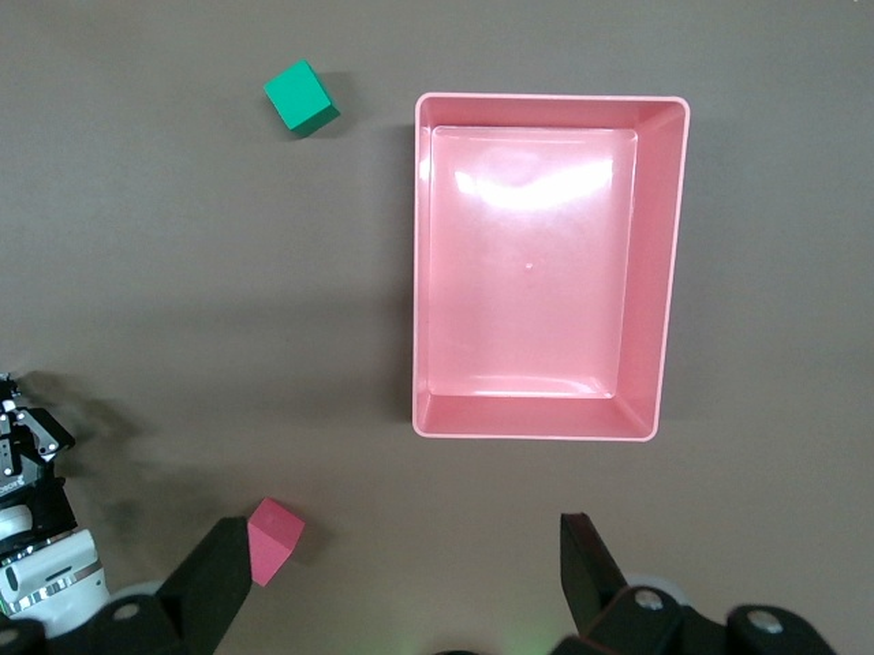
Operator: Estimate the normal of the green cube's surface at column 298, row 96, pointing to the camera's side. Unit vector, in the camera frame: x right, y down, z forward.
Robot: (-0.02, 0.21, -0.98)
